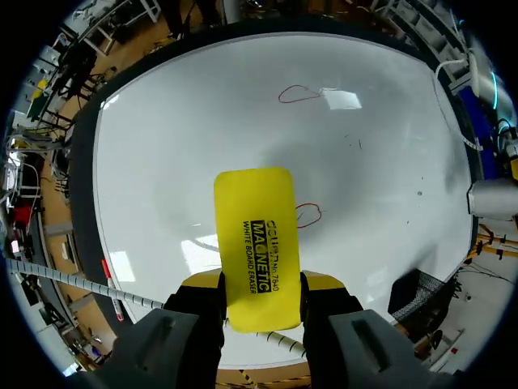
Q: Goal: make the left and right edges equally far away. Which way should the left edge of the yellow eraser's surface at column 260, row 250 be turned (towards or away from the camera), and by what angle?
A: 0°
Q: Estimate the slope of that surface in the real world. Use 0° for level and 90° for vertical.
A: 8°
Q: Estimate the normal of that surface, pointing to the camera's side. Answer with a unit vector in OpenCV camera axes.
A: x=-0.01, y=-0.17, z=-0.99
